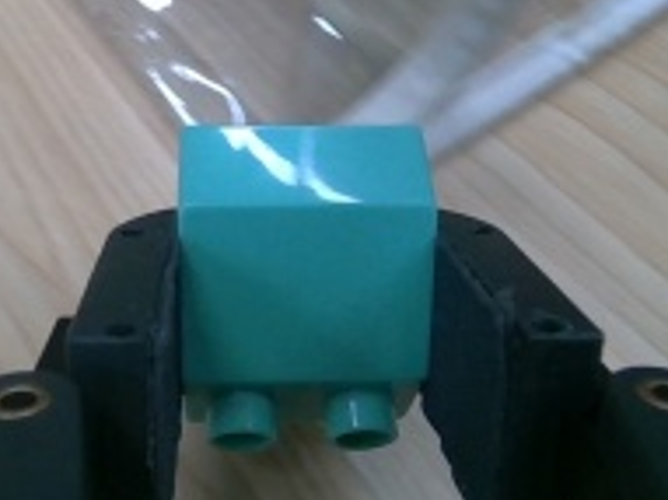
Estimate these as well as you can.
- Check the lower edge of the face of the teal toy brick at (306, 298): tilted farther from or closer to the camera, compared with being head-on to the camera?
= Farther from the camera
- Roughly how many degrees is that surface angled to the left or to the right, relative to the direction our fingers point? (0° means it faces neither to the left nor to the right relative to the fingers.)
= 0 degrees
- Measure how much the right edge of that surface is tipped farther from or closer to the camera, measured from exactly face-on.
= Farther from the camera by 6 degrees
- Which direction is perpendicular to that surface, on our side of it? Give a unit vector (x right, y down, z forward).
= [0.13, 0.09, -0.99]
